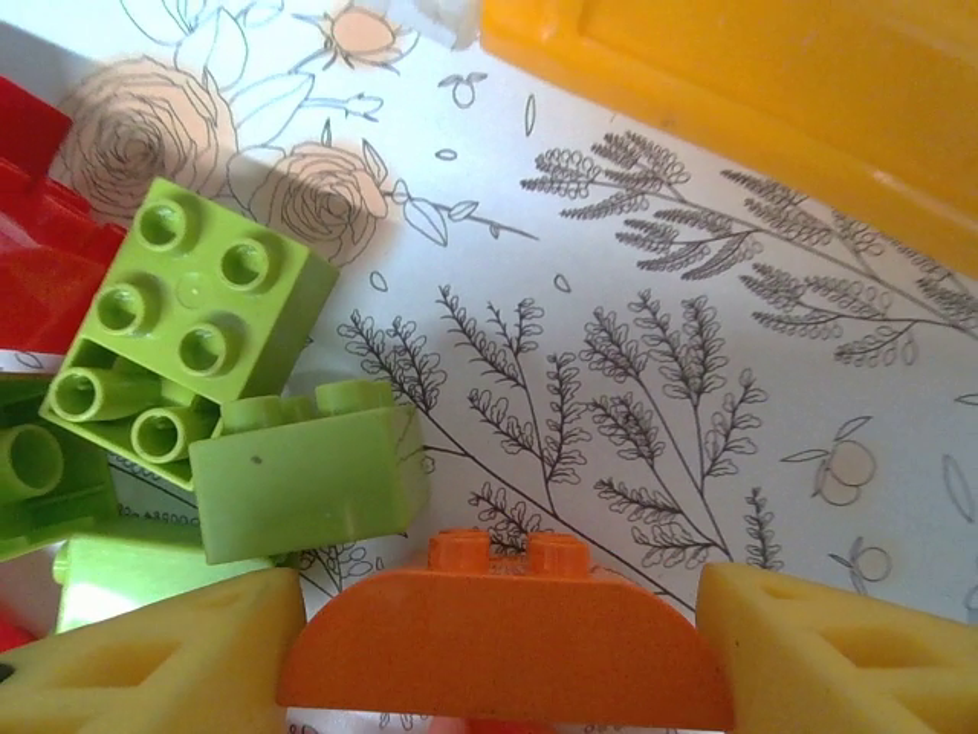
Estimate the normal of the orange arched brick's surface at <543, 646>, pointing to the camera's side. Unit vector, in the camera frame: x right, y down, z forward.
[0.01, -0.27, -0.96]

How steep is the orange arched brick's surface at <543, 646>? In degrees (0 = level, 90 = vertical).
13 deg

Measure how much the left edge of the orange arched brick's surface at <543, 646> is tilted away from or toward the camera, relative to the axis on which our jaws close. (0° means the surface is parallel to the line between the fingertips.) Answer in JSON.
{"direction": "toward", "degrees": 1}

